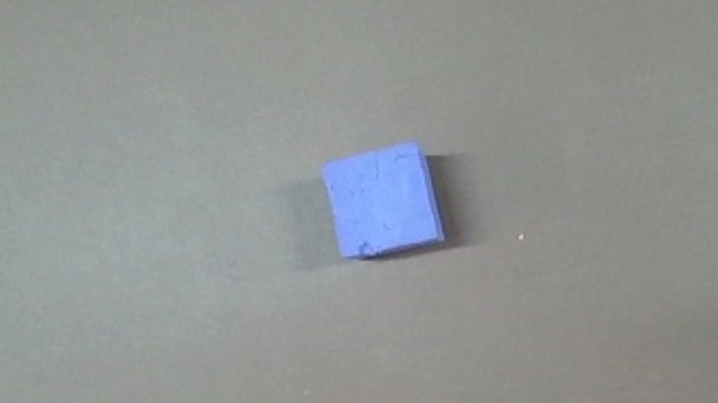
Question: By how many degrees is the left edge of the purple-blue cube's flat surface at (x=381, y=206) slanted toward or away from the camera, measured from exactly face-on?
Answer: 5° away from the camera

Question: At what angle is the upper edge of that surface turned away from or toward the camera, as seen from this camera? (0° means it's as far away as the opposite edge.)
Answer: 2° away from the camera

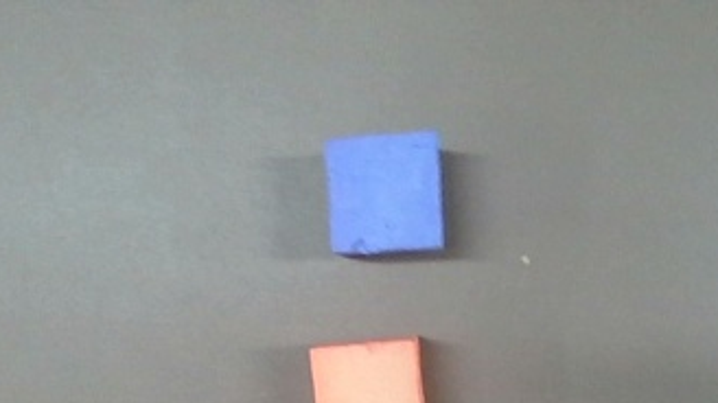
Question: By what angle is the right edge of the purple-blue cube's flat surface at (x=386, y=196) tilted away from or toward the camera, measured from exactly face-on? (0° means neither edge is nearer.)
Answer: 1° away from the camera

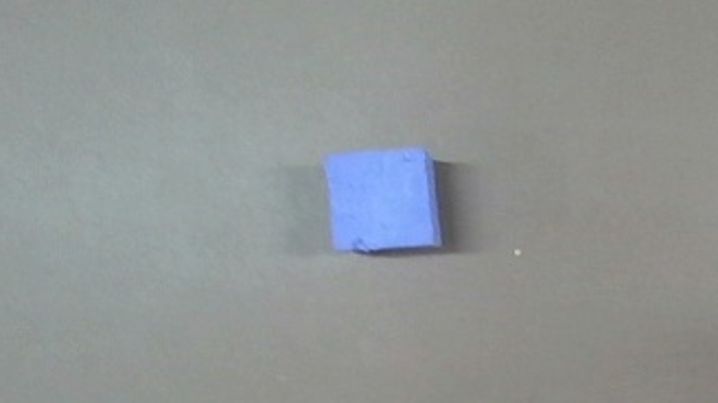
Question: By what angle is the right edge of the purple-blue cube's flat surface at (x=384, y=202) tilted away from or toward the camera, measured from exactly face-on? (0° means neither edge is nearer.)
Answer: 5° toward the camera

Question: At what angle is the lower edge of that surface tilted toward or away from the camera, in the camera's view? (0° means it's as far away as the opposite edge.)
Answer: 2° toward the camera

